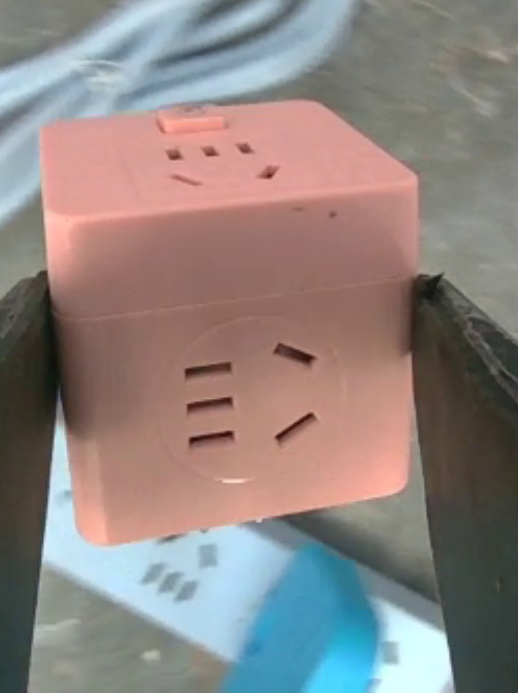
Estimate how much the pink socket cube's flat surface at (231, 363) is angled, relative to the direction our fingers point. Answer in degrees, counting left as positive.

-14

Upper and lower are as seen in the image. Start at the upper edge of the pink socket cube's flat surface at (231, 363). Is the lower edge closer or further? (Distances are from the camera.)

further

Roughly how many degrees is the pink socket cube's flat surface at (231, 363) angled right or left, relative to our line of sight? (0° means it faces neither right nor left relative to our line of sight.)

right by 11°

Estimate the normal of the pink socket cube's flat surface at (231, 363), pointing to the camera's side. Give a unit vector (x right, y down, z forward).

x=0.20, y=0.37, z=-0.91

